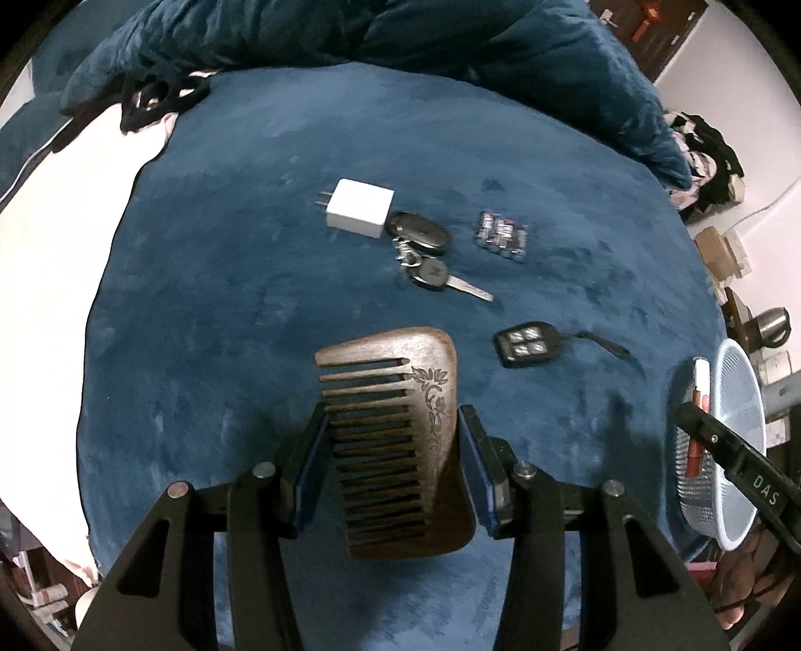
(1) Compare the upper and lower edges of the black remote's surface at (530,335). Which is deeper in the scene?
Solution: the upper edge
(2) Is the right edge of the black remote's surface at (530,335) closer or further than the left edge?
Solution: further
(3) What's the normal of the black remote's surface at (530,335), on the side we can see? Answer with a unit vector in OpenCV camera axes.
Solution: x=0.19, y=-0.41, z=-0.89
